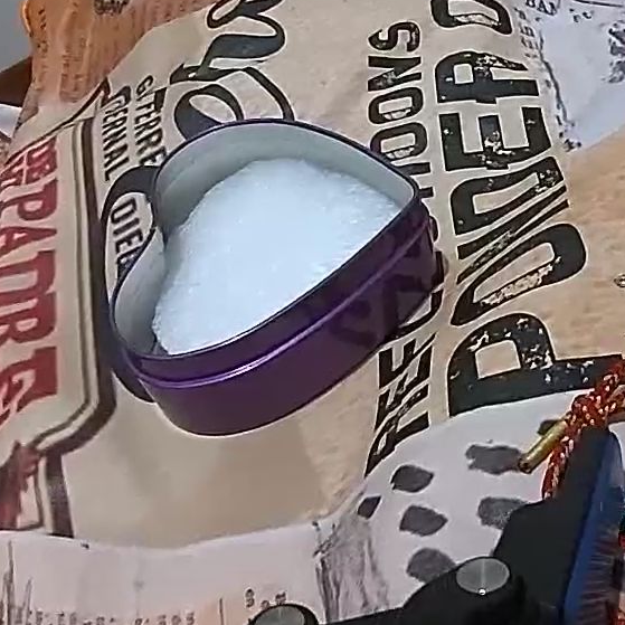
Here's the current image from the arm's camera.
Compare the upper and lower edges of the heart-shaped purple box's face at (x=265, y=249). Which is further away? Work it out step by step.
Normal (right, down, forward): (-0.32, -0.62, -0.72)
Result: The upper edge.
